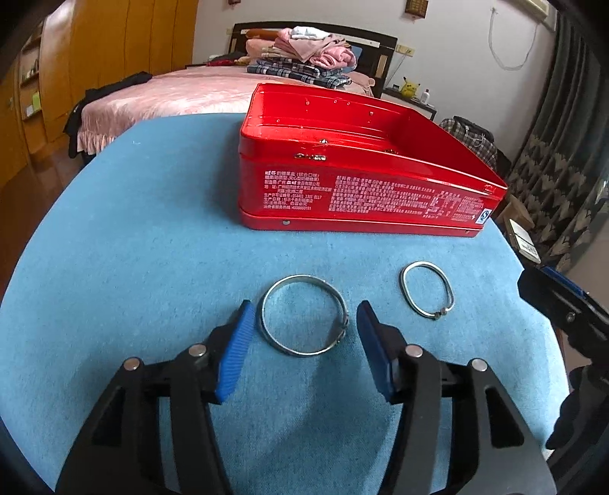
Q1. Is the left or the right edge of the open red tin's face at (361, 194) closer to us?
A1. left

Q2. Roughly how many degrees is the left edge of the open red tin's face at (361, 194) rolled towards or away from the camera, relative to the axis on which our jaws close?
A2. 7° towards

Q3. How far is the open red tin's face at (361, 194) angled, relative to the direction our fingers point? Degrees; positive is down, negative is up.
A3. 34

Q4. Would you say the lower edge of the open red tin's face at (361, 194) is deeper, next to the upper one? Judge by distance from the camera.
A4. yes

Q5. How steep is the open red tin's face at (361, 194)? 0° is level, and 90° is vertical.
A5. 90°

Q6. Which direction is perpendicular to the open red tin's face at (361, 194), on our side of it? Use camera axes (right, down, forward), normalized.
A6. [0.12, 0.74, -0.66]

